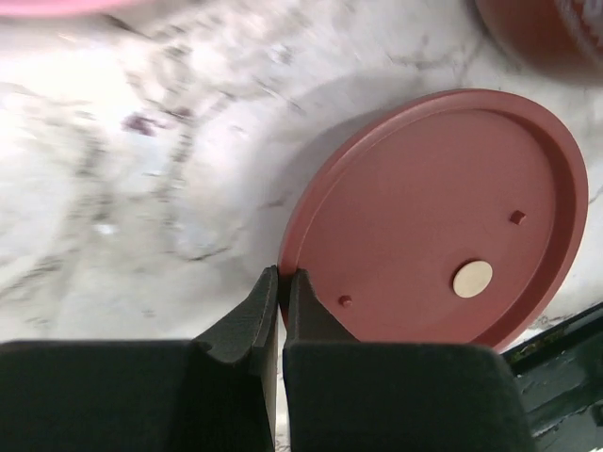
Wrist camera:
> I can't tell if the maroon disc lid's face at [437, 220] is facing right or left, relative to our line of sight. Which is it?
right
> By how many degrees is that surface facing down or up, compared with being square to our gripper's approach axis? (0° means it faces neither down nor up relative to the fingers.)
24° up
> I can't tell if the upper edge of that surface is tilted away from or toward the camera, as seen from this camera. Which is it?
toward
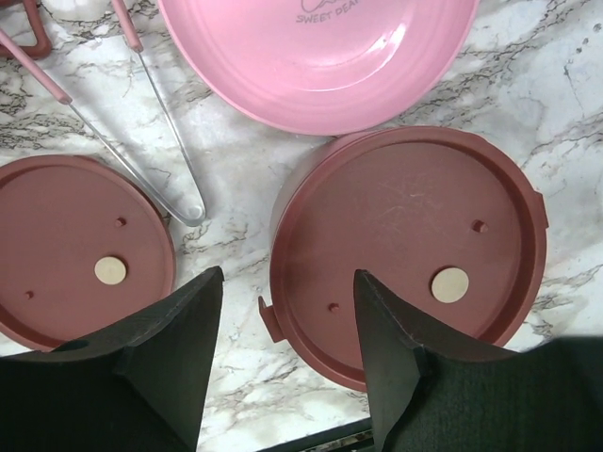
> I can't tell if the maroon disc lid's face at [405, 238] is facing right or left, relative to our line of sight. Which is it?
right
